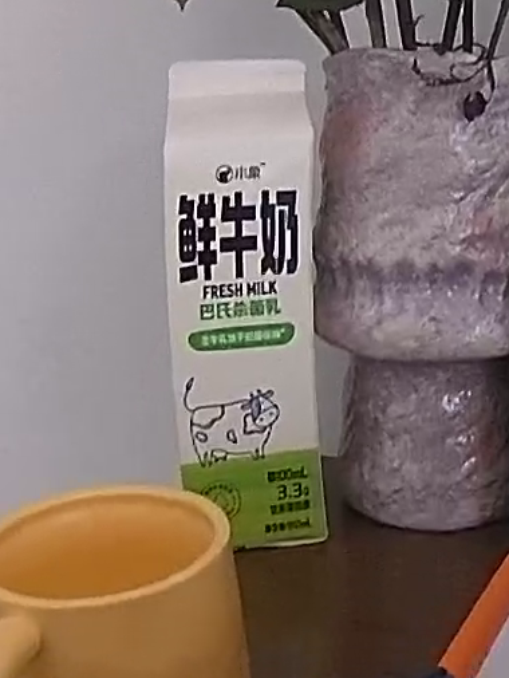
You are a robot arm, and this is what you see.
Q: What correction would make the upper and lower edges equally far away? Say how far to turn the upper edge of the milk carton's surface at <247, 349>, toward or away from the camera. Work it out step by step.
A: Normal (right, down, forward): (0.08, 0.20, -0.98)
Result: Turn it 12 deg away from the camera
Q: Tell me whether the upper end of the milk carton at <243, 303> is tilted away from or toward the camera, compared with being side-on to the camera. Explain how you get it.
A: Ends: upper <245, 59>; lower <262, 547>
Axis, lower to upper (right, down, forward): (-0.06, -0.98, -0.19)
Result: Toward
